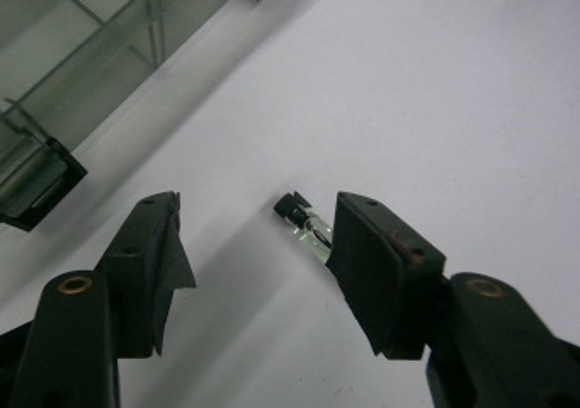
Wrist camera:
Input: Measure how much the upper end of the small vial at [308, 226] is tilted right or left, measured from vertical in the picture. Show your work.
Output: Ends: upper [285, 195]; lower [331, 258]
Result: 37° left
